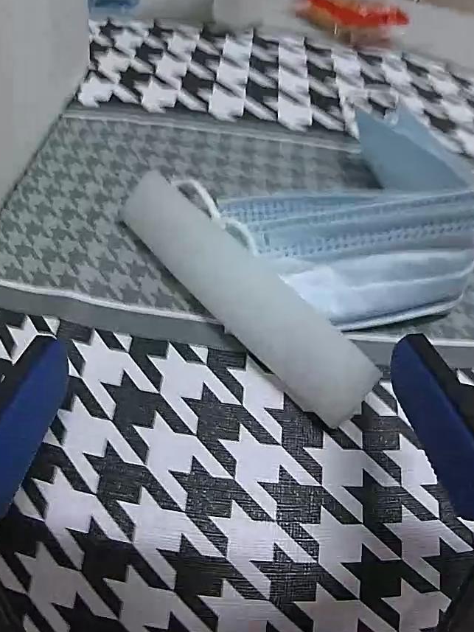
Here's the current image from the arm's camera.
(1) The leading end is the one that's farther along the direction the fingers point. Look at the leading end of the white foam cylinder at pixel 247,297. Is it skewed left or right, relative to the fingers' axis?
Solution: left
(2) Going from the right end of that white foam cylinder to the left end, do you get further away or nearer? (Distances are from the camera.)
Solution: further away
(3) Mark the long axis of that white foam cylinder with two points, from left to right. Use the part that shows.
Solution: 134,186 and 362,405
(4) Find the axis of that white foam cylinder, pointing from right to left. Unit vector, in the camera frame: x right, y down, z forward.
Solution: [-0.67, -0.67, 0.33]
